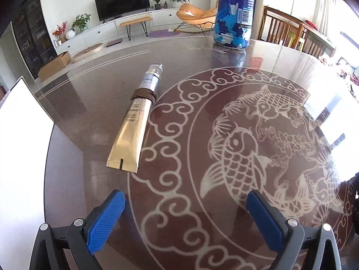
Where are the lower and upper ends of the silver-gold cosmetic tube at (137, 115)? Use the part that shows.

(120, 170) and (159, 63)

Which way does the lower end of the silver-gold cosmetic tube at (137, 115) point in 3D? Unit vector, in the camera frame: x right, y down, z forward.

[-0.19, 0.91, -0.38]

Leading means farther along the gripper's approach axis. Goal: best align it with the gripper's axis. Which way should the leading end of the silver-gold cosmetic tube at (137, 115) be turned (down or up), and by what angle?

turn it 57 degrees down

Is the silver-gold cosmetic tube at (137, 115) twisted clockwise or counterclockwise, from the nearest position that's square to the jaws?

clockwise

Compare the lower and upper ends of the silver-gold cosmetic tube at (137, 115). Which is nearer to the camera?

lower

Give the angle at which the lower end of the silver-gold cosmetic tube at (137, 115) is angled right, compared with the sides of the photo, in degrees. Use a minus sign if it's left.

-20

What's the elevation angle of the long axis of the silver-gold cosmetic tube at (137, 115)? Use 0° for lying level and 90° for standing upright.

11 degrees

